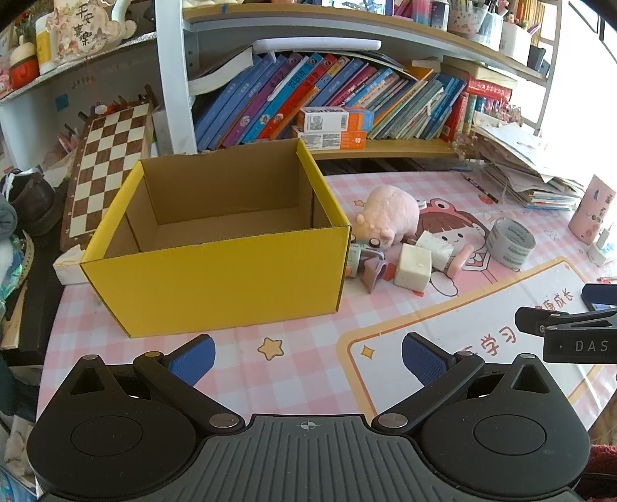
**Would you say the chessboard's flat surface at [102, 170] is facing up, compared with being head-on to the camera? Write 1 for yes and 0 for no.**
1

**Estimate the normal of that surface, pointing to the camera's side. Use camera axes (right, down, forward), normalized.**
[0.15, -0.34, -0.93]

